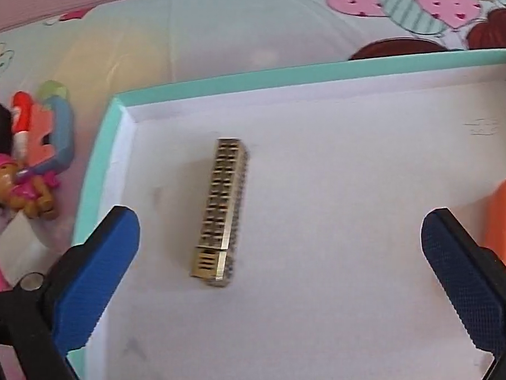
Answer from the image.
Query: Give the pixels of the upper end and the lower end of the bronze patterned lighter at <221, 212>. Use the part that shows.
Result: <234, 138> and <210, 285>
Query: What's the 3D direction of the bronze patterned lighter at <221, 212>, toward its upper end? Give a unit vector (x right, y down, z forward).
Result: [0.12, -0.92, 0.38]
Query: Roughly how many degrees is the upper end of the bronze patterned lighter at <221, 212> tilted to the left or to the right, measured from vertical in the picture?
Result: to the right by 9 degrees
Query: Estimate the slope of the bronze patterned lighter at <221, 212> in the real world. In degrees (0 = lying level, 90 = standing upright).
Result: 0 degrees
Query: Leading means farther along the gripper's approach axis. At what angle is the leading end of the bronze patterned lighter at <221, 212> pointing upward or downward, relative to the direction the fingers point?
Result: upward by 39 degrees
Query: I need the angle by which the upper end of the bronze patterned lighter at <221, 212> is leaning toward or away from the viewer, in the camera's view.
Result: away from the viewer by 19 degrees
